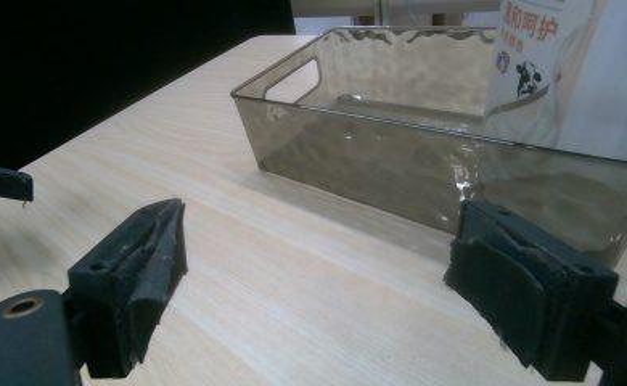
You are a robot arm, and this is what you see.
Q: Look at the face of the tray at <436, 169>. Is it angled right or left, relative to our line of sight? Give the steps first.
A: Normal (right, down, forward): x=-0.57, y=0.64, z=-0.51
Result: Left
